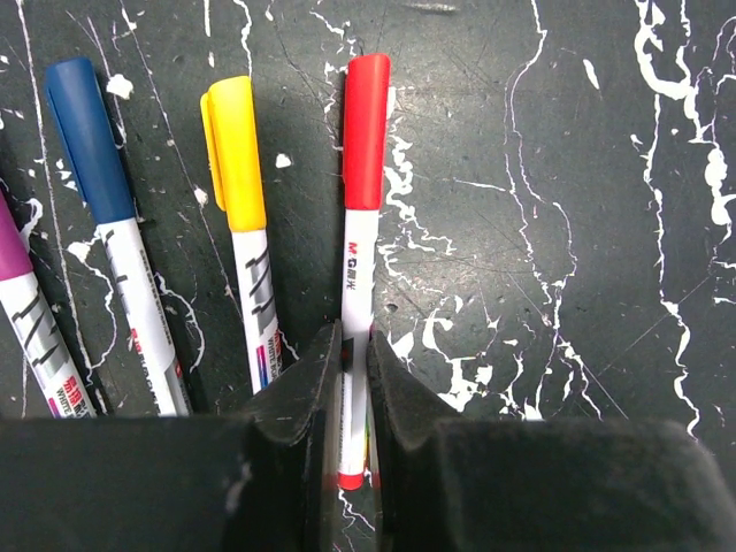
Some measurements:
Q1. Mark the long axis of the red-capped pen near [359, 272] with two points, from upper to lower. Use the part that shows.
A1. [367, 53] and [350, 489]

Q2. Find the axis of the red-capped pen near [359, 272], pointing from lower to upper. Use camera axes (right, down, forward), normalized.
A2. [0.04, -0.95, -0.29]

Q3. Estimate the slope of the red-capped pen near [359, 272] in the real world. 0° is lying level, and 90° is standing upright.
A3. 2 deg

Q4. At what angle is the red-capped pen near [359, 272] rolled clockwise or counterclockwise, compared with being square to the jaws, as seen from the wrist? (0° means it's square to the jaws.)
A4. 2 deg CW

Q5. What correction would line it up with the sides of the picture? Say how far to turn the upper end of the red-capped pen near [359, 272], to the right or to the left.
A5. Turn it 2 deg left

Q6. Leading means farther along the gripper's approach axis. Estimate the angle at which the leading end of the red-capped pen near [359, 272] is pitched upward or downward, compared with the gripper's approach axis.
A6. 58 deg up

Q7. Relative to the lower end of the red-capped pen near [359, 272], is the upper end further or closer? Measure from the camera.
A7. Closer

